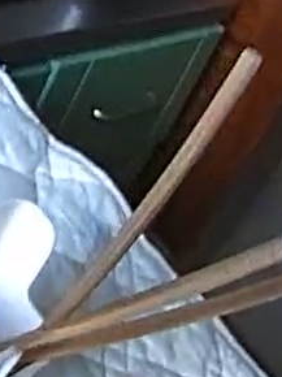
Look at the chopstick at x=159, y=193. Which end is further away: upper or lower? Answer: the lower end
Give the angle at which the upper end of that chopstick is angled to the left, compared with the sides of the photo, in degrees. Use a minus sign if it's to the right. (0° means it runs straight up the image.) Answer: -37
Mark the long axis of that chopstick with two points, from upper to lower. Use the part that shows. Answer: x=258, y=51 and x=48, y=327
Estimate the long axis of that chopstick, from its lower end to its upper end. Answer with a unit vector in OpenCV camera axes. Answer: [0.54, -0.69, -0.48]
